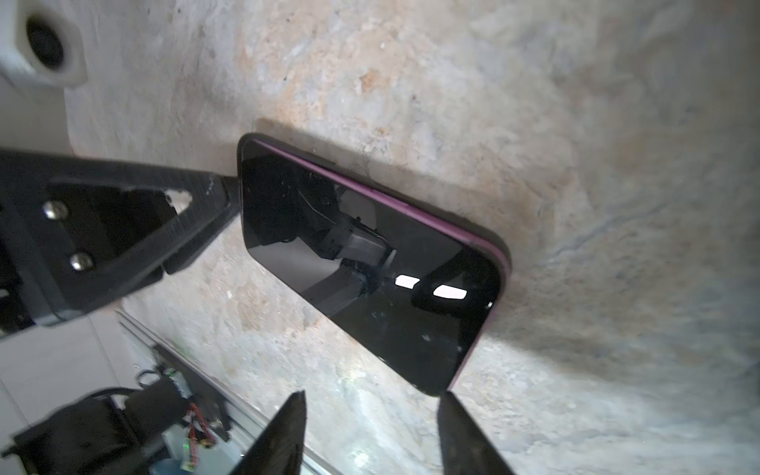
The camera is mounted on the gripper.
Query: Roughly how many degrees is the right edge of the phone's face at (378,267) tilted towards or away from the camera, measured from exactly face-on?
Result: 34° towards
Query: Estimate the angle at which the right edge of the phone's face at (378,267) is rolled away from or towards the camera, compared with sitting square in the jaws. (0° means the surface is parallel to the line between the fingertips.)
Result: 34° towards
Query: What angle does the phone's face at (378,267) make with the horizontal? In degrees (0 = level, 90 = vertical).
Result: 1°
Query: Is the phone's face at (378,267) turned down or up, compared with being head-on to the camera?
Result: down
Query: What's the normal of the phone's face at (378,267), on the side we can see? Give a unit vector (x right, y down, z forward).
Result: x=-0.52, y=0.29, z=-0.81
